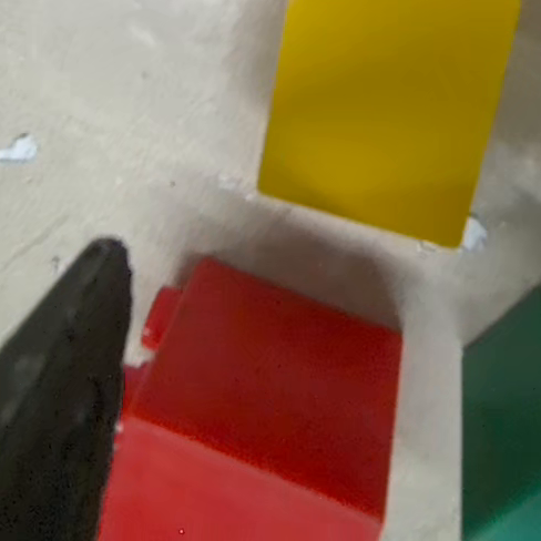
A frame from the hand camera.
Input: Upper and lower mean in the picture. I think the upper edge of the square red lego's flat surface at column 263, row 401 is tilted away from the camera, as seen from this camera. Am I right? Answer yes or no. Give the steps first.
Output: Normal (right, down, forward): x=0.24, y=-0.70, z=-0.67
Result: Yes
